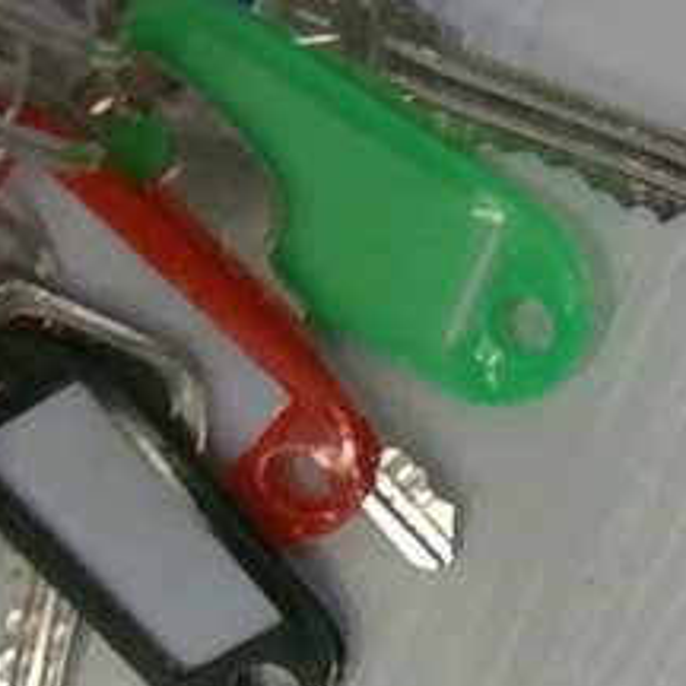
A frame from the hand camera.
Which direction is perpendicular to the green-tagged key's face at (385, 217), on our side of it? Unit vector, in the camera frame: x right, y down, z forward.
(-0.32, 0.19, -0.93)
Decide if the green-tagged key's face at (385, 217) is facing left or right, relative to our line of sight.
Left.
